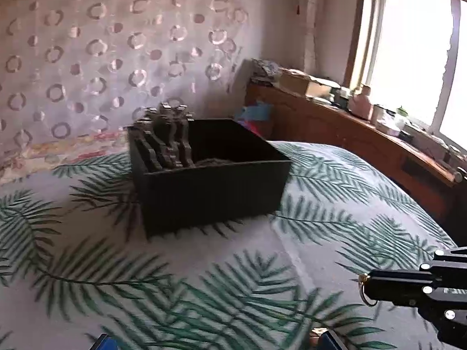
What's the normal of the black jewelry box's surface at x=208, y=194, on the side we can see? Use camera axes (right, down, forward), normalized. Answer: [0.43, 0.48, -0.76]
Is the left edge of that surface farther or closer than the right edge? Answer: Closer.
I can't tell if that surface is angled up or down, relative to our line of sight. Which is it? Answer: Down.
